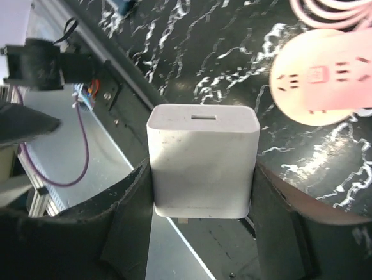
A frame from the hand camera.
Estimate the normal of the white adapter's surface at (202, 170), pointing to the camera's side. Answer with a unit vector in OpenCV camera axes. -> x=-0.07, y=0.47, z=-0.88
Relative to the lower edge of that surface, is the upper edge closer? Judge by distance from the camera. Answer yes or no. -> Yes.
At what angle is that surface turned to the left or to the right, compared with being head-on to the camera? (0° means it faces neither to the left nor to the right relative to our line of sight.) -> 1° left.
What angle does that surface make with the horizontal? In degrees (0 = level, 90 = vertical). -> 37°.
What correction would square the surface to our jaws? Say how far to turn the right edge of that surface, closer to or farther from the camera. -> 0°.
